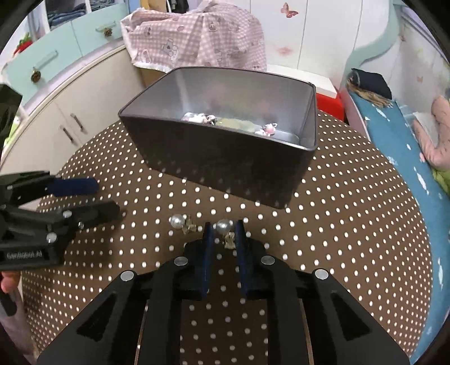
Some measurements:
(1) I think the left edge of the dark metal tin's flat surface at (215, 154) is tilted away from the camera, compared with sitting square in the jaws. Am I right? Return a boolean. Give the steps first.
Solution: Normal (right, down, forward): [-0.37, 0.78, -0.51]
Line between the fingertips: [1.00, 0.00, 0.02]
Result: True
